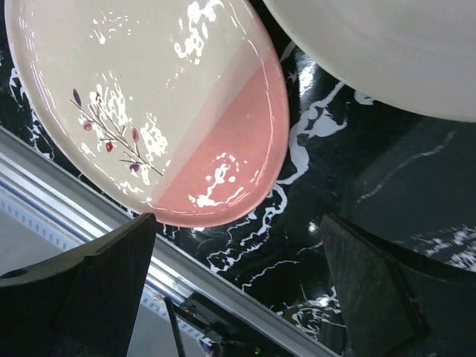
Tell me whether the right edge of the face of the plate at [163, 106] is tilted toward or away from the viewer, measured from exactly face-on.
Toward the viewer
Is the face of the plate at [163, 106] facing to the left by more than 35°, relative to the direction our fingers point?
Nope
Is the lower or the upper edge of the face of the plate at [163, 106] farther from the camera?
The lower edge
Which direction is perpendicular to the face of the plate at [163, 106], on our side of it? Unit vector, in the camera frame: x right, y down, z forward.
[-0.37, 0.55, -0.75]
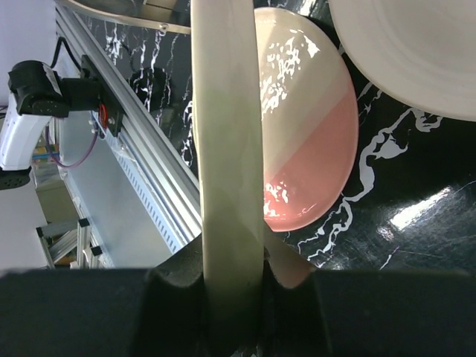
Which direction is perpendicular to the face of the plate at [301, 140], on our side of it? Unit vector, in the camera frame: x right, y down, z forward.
[-0.76, 0.19, -0.62]
